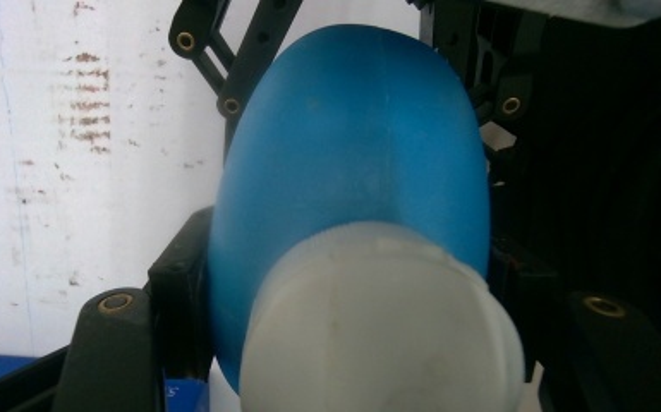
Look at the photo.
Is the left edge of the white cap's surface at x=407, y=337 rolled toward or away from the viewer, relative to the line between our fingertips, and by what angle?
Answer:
1° away
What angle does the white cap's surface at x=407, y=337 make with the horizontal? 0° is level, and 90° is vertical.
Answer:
22°
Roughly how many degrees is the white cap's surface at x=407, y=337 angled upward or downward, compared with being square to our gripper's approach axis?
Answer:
25° up
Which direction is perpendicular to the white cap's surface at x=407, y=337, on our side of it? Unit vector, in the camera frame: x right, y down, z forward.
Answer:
(0.06, -0.13, -0.99)
